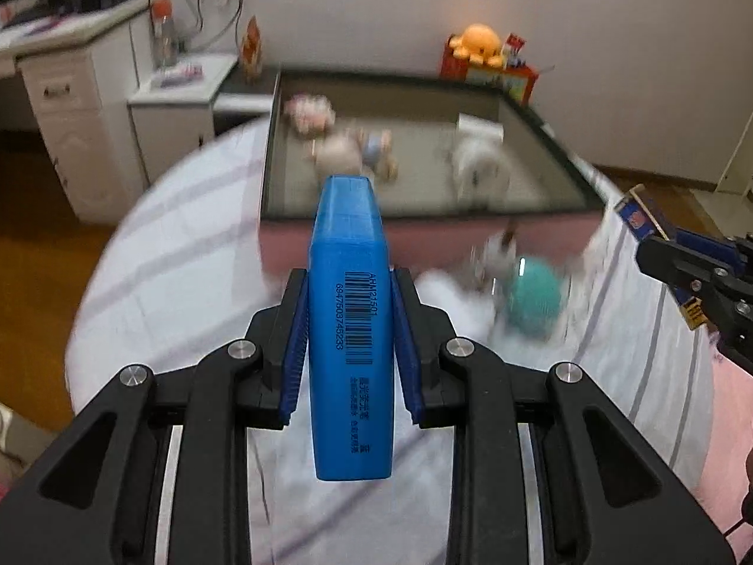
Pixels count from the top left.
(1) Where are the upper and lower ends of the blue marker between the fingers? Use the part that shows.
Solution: (347, 175) and (352, 480)
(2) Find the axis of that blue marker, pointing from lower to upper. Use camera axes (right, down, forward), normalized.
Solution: x=-0.04, y=-0.97, z=0.22
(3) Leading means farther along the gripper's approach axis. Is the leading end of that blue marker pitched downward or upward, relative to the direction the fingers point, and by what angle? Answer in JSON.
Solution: {"direction": "up", "degrees": 46}
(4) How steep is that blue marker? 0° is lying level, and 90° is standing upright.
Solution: 23 degrees
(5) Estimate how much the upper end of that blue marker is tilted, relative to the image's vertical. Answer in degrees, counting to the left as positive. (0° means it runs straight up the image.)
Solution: 1
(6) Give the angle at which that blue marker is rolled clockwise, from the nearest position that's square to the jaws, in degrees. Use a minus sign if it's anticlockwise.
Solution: -1
